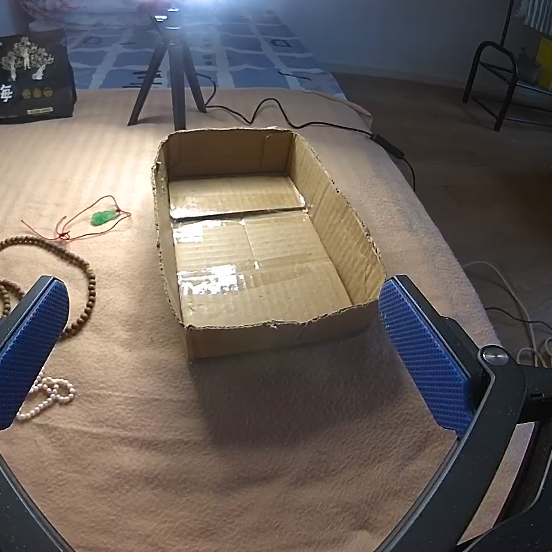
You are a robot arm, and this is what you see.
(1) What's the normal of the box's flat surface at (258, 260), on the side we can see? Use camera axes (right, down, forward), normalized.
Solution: x=0.13, y=-0.62, z=-0.78
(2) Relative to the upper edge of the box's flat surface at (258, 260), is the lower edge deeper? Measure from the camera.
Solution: Nope.
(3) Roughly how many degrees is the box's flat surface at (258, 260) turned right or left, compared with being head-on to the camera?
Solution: Right by 7°.
